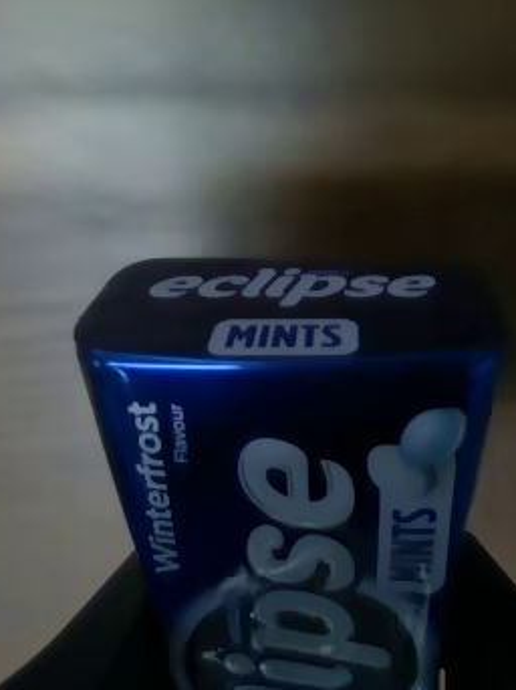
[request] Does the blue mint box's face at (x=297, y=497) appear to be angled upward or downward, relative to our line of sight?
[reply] down
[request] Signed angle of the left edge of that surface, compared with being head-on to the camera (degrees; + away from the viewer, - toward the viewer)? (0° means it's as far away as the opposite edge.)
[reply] 3
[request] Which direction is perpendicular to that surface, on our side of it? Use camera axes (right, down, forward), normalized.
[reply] [-0.10, 0.46, -0.88]
